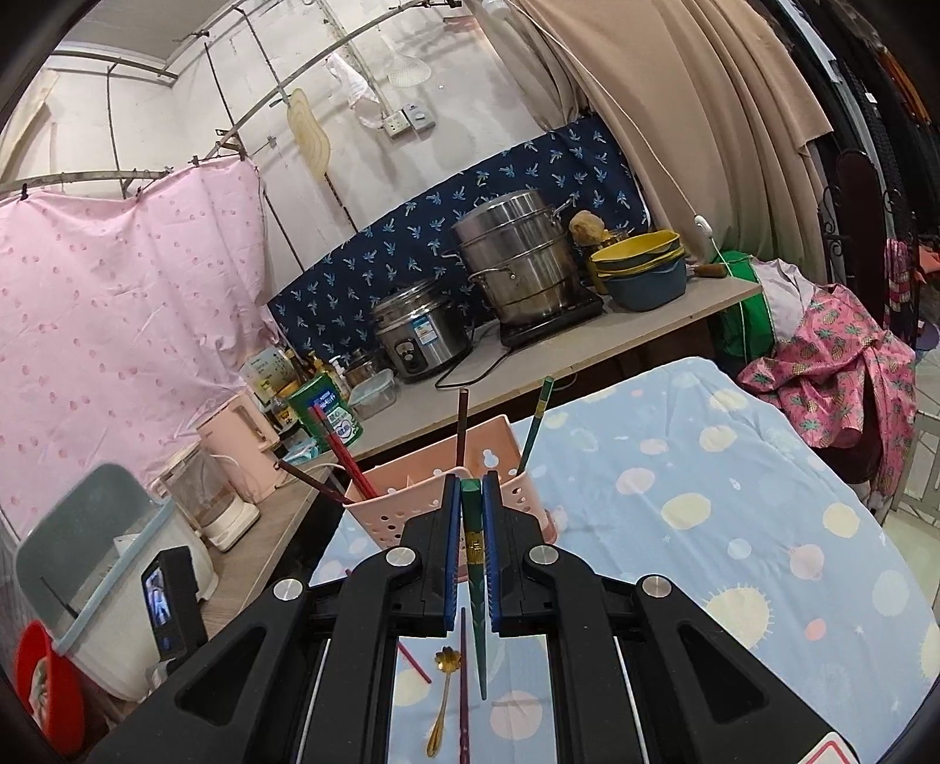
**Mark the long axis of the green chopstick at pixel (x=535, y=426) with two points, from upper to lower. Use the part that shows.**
(x=550, y=376) and (x=518, y=475)

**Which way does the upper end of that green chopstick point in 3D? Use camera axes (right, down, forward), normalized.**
x=0.12, y=-0.80, z=-0.59

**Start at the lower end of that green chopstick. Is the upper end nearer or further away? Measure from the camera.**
Nearer

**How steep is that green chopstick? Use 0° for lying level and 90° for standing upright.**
54°

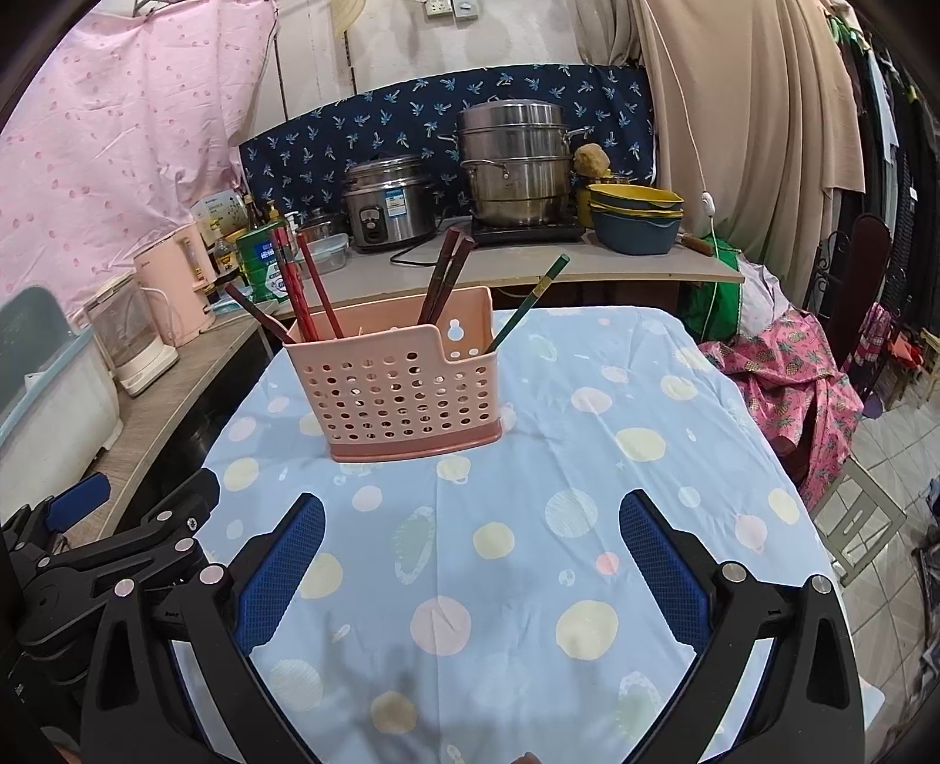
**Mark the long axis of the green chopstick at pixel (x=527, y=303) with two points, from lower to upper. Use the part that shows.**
(x=488, y=352) and (x=567, y=255)

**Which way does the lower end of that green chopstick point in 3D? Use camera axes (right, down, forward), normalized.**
x=-0.41, y=0.51, z=0.75

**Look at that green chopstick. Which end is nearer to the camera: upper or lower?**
The upper end

